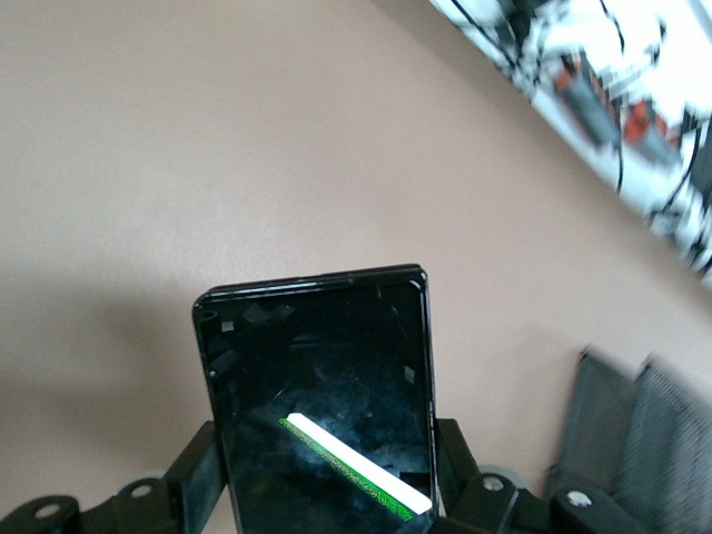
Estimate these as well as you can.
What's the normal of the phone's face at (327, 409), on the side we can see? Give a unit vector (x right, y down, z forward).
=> x=0.00, y=0.18, z=-0.98
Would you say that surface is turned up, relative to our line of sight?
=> no
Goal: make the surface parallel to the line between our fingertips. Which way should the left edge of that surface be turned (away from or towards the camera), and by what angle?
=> turn it 1° away from the camera
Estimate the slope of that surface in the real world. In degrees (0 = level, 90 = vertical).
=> 31°
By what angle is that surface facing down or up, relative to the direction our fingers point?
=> 6° down
